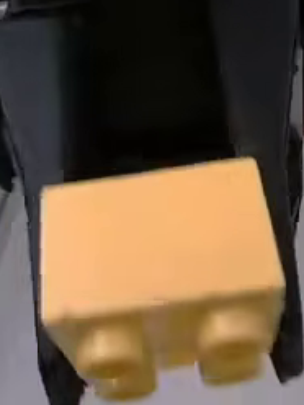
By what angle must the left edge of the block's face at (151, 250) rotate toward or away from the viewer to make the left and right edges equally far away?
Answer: Turn it 7° toward the viewer.
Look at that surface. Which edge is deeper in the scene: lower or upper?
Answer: The upper edge.
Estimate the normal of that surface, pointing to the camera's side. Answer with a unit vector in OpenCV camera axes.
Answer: [-0.11, -0.42, -0.90]
